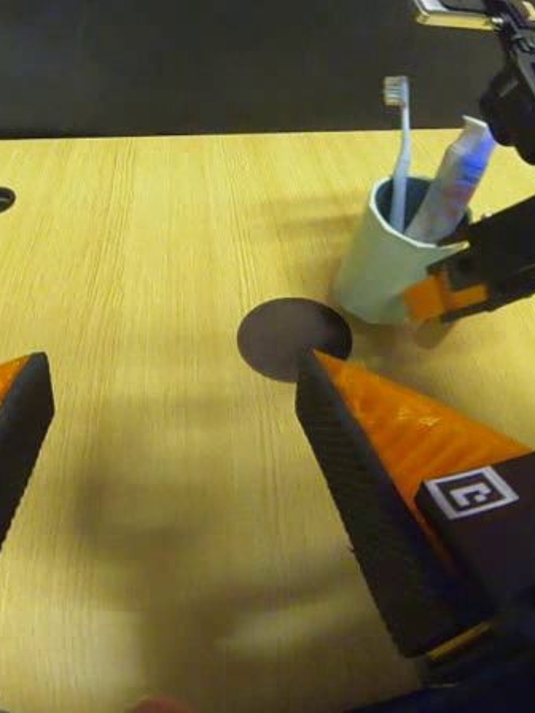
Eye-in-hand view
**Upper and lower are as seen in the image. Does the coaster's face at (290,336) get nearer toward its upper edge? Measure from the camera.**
no

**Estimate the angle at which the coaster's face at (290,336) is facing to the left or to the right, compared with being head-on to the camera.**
11° right

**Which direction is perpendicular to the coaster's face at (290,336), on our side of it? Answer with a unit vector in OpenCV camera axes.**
(0.13, -0.50, -0.85)

